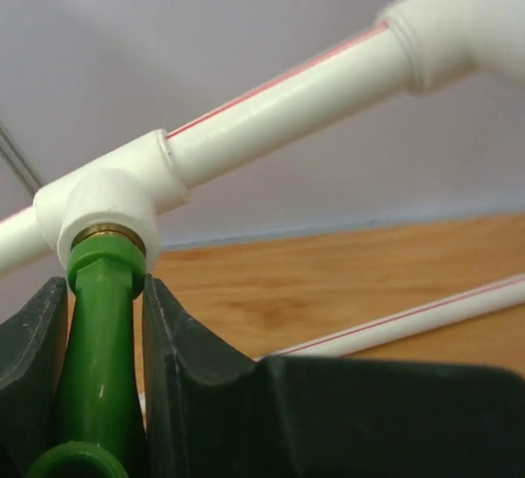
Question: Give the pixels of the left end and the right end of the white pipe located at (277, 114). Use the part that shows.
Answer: (175, 166) and (404, 49)

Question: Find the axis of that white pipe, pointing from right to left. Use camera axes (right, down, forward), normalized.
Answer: (-0.91, 0.41, 0.03)

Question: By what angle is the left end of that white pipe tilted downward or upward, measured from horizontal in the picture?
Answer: 27 degrees down

